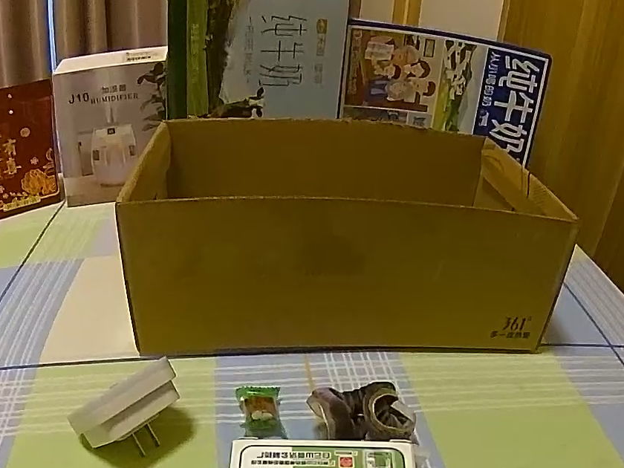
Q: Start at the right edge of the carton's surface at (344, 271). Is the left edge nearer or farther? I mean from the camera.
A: nearer
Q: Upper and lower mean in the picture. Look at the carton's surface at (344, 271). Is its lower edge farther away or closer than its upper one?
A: farther away
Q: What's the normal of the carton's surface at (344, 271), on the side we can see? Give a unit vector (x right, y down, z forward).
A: (0.09, 0.46, -0.88)
